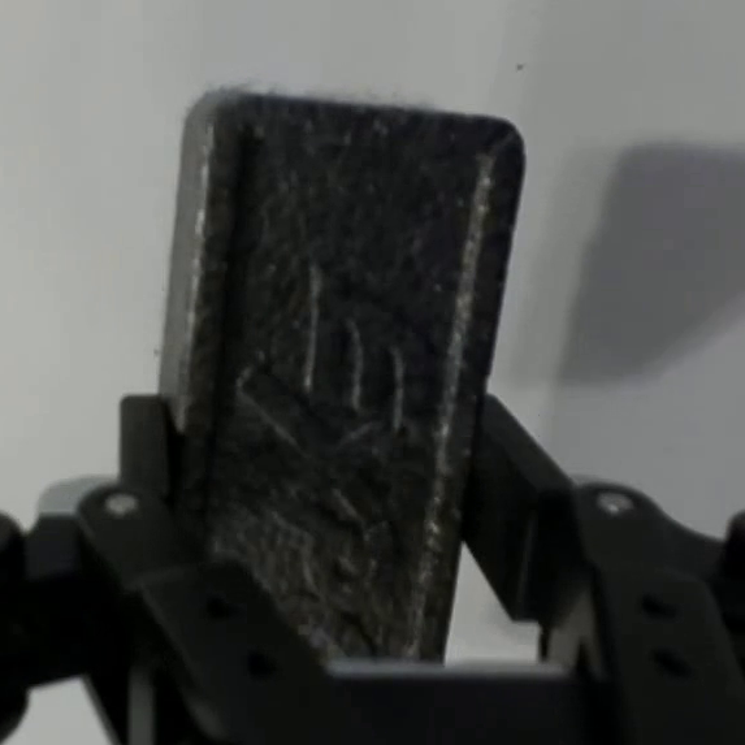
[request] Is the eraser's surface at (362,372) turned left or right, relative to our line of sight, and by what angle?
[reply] right by 14 degrees
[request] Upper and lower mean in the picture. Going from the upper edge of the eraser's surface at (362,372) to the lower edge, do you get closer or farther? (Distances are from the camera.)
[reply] farther
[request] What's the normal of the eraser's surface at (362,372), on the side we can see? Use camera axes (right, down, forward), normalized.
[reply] x=0.24, y=0.15, z=-0.96
